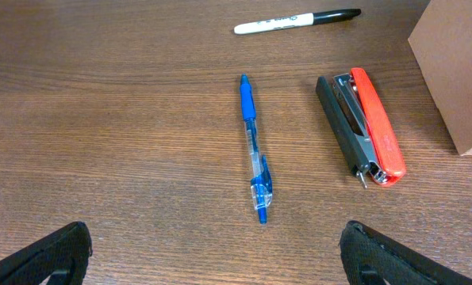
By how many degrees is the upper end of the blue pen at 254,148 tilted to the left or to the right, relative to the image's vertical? 10 deg left.
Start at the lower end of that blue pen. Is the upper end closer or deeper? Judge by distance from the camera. Deeper.
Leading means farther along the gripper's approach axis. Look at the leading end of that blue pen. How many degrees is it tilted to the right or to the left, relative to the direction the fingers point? 6 deg left.
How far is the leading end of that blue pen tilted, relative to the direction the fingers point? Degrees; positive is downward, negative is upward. -35
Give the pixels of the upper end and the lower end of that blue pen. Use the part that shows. 241,74 and 267,223
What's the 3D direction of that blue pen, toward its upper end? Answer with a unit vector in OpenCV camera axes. (-0.12, -0.87, 0.48)
